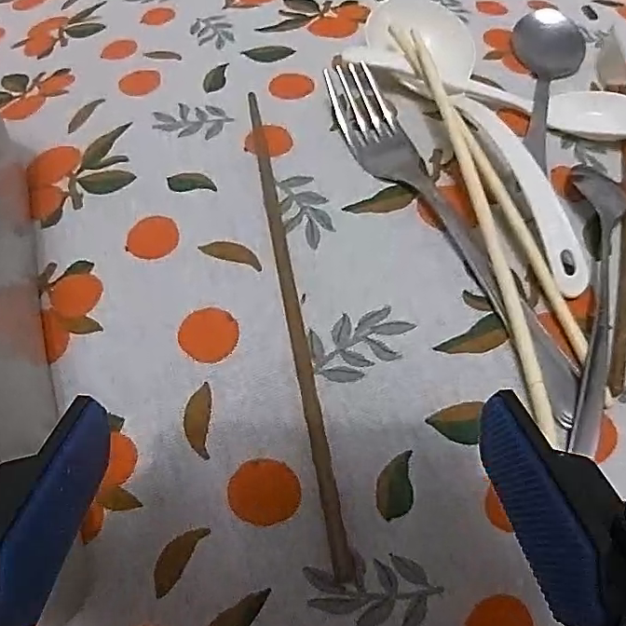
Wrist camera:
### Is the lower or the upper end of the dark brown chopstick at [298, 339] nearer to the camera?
The lower end

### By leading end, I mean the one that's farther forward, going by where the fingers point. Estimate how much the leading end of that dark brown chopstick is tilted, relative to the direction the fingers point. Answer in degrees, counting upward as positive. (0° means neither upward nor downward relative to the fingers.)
38

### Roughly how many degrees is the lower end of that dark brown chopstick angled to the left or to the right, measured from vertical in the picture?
To the right by 11°

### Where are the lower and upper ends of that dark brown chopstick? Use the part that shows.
[347, 583] and [251, 94]

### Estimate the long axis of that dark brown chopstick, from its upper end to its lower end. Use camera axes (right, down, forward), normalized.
x=0.18, y=0.85, z=-0.50

